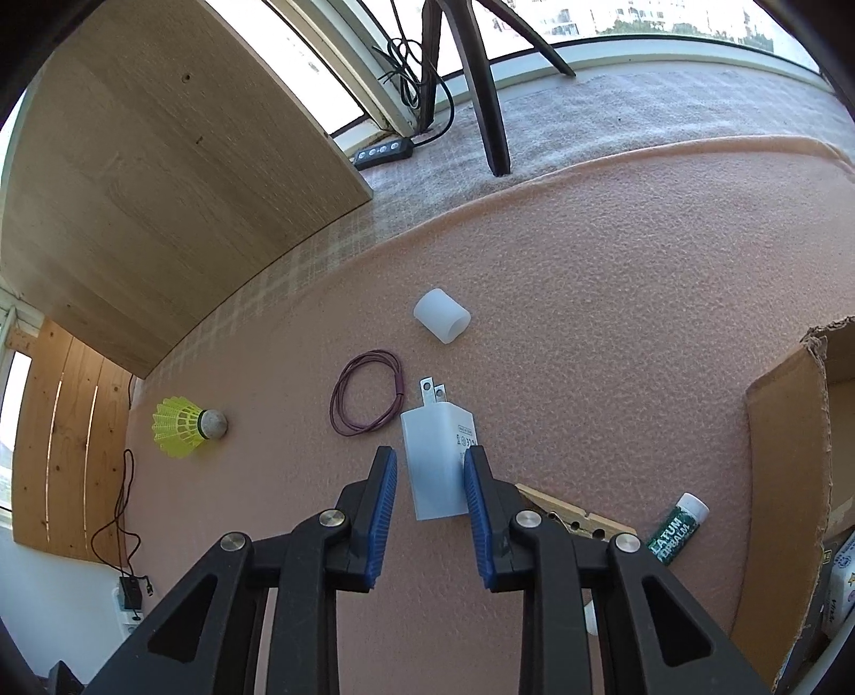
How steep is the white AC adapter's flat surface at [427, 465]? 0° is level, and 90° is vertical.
4°

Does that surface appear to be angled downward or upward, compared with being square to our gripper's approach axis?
Upward

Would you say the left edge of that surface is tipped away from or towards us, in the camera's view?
Away from us

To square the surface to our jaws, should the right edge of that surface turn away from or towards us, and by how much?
Turn it away from us by 30°

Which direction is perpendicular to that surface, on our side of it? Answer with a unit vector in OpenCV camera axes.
[-0.50, -0.32, -0.81]

